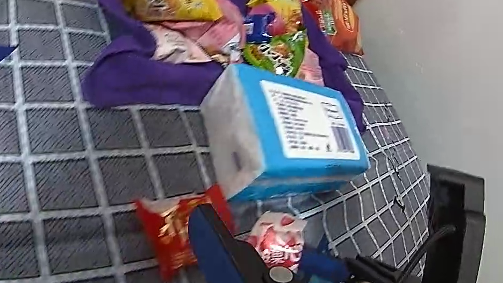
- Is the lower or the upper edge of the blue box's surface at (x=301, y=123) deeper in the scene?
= the upper edge
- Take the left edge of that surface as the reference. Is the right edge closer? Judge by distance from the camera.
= no
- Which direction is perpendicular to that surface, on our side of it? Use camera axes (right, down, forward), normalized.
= [0.62, -0.45, -0.65]
